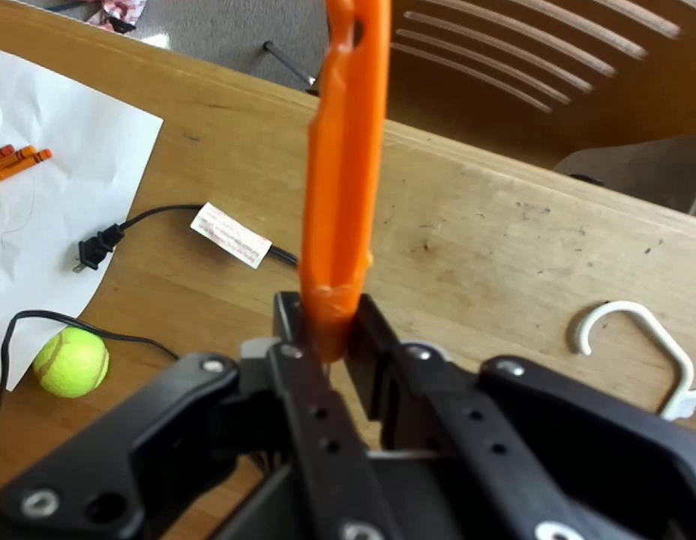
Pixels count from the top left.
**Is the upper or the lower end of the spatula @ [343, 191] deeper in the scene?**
lower

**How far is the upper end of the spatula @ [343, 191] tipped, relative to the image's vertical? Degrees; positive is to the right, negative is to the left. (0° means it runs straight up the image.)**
6

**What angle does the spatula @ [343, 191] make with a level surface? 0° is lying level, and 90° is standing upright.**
14°

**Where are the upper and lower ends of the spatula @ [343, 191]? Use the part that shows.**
[365, 0] and [324, 363]

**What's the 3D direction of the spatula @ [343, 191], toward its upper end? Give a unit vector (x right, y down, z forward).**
(0.11, -0.91, -0.39)

